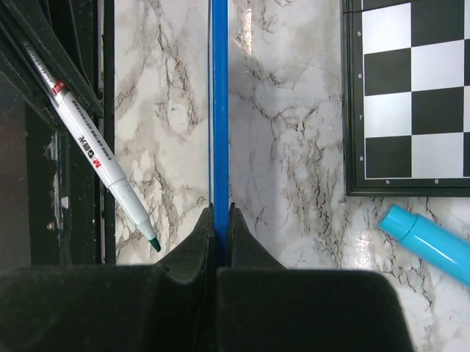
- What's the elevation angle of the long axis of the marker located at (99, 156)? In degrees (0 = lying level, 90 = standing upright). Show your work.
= Ends: upper (23, 39); lower (160, 250)
Axis, lower to upper (right, down, forward): x=-0.52, y=-0.85, z=-0.07
Up: x=-0.34, y=0.05, z=-0.94
Result: 12 degrees.
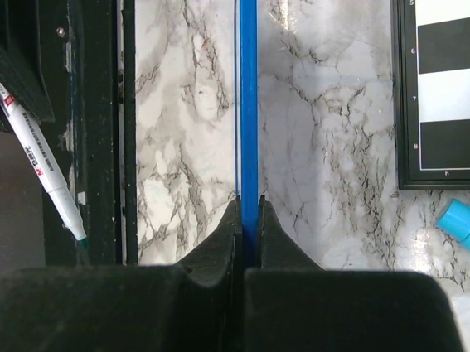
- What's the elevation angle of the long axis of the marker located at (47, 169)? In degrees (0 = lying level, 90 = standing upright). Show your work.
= Ends: upper (1, 82); lower (87, 247)
Axis, lower to upper (right, down, forward): x=-0.35, y=-0.91, z=-0.23
Up: x=-0.45, y=0.08, z=-0.89
Result: 16 degrees.
